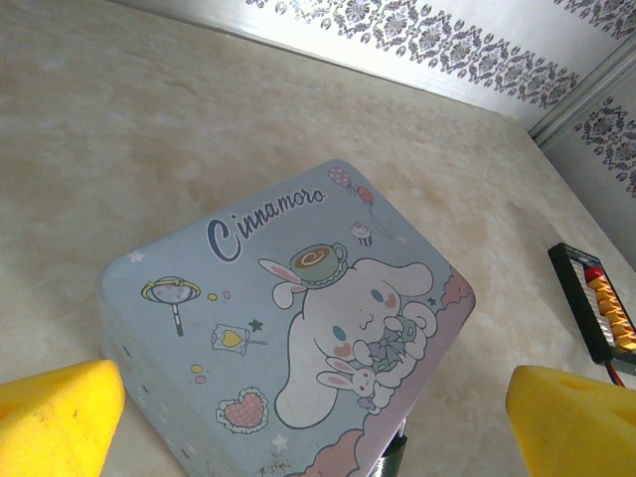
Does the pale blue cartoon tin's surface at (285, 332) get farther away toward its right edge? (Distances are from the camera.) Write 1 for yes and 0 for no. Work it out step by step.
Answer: Normal (right, down, forward): [0.43, -0.56, -0.71]
Result: 1
